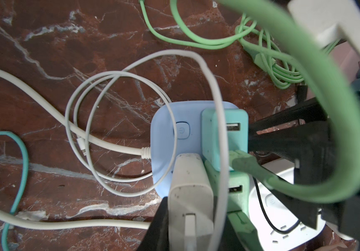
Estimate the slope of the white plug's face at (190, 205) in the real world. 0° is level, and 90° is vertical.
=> 7 deg
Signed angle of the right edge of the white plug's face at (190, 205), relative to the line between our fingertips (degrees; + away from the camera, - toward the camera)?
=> 2
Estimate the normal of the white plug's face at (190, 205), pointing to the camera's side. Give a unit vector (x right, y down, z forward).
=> [-0.04, 0.05, -1.00]
